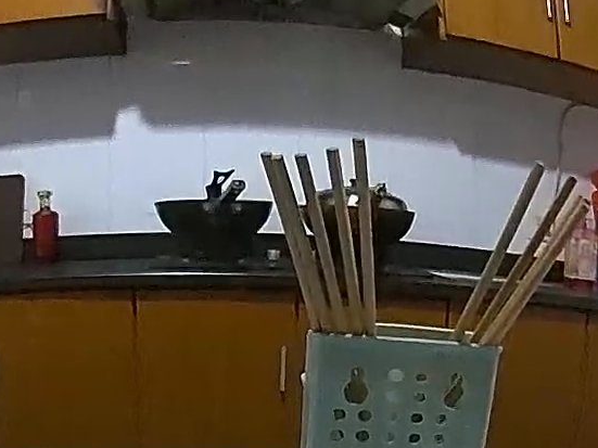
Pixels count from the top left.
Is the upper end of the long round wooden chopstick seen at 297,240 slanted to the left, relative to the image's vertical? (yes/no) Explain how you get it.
Ends: upper 269,151; lower 323,331
Result: yes
